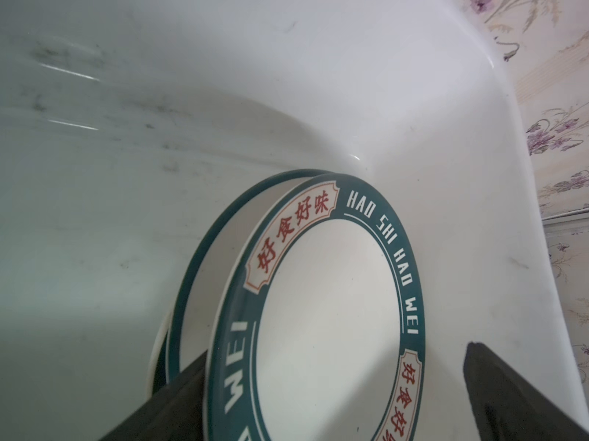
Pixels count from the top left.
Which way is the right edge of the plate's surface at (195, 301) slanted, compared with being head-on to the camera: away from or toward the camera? Away from the camera.
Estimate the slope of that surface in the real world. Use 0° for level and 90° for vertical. 10 degrees.
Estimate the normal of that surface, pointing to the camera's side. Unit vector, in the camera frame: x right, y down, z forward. [0.55, -0.18, -0.82]
